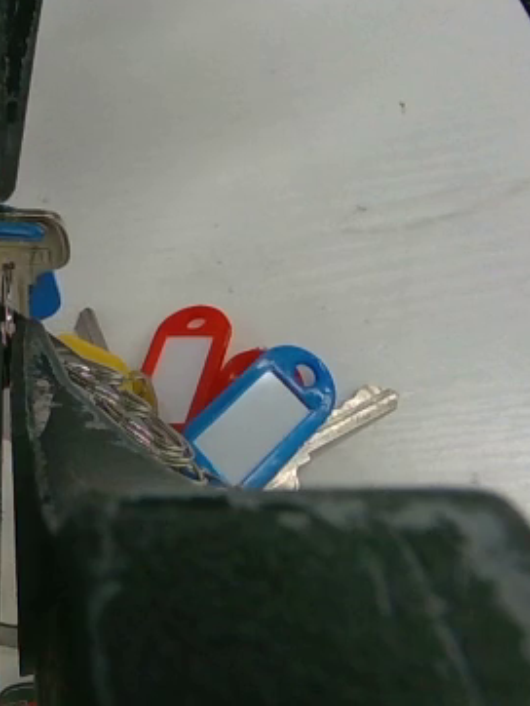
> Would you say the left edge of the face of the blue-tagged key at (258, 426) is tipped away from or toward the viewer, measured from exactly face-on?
toward
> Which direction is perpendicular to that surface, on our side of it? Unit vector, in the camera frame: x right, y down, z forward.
x=0.26, y=-0.25, z=-0.93
